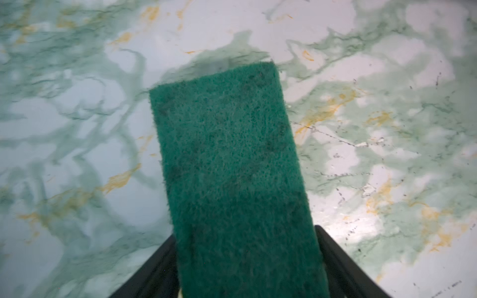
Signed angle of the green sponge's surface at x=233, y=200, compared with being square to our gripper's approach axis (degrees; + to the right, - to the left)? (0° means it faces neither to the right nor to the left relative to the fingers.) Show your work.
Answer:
Normal (right, down, forward): (-0.08, -0.06, -0.99)
Fingers: (0.04, -0.50, 0.87)
Result: -2
